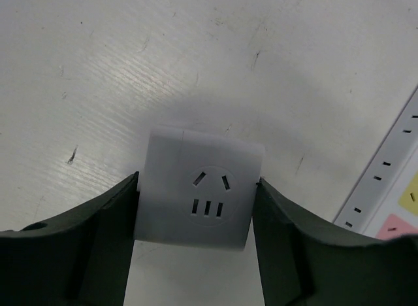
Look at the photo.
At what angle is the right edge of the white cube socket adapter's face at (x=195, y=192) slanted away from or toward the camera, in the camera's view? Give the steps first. Normal (right, down, forward): (0.13, 0.05, -0.99)
Result: 5° away
